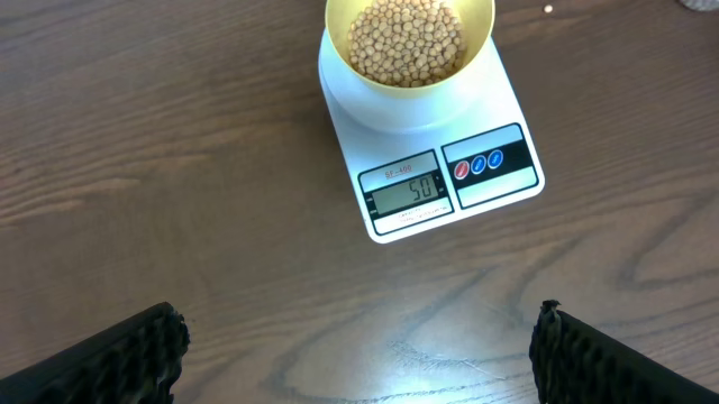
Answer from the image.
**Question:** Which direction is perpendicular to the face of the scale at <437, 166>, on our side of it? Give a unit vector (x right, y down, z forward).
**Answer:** [-0.07, -0.04, -1.00]

